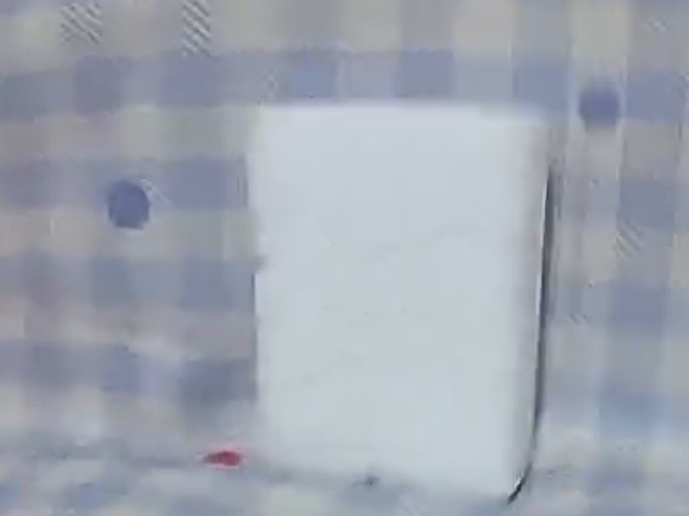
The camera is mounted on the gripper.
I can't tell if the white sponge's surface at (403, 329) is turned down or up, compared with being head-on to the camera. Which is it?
Down.
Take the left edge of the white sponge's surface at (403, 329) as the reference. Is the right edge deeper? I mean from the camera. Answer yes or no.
No.
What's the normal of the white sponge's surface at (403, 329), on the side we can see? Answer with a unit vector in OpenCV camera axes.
[-0.34, 0.15, -0.93]
